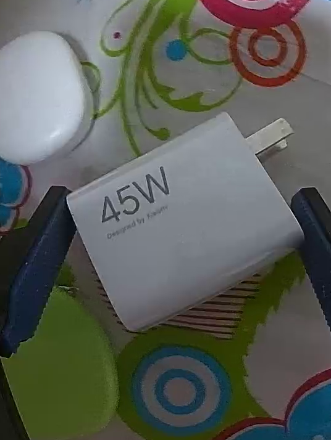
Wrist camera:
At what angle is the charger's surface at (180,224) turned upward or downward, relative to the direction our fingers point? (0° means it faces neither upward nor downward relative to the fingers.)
42 deg up

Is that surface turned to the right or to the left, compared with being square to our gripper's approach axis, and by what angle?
8 deg left

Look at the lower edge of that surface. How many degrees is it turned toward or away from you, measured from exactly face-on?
8 deg toward

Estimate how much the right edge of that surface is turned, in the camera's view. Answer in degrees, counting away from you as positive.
-6

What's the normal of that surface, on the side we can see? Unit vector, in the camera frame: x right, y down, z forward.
x=-0.15, y=-0.15, z=-0.98

